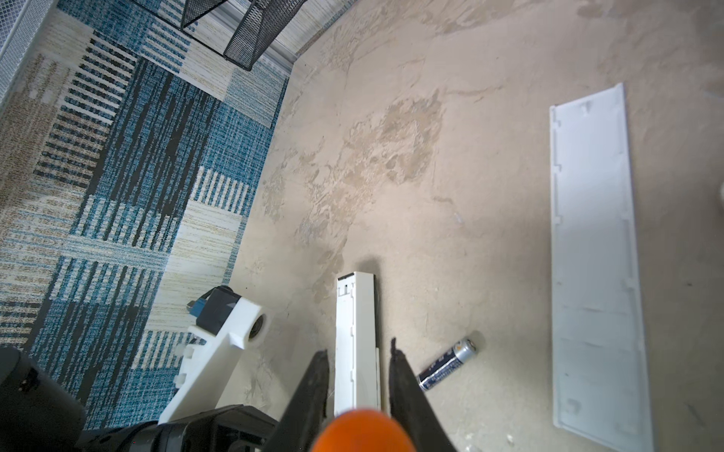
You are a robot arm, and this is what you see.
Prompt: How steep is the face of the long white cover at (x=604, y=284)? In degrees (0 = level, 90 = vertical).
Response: 2 degrees

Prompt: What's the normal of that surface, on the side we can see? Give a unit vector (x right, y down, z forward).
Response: [-0.75, -0.28, -0.60]

